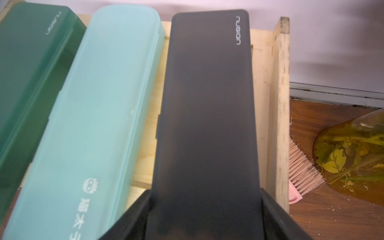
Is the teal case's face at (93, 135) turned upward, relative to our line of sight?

Yes

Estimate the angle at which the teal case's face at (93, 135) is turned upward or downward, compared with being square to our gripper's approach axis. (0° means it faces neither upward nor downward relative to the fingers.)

Upward by 44°

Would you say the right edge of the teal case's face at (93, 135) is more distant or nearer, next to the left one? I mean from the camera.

Nearer

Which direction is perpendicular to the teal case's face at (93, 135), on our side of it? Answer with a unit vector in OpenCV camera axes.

(-0.09, -0.31, -0.95)

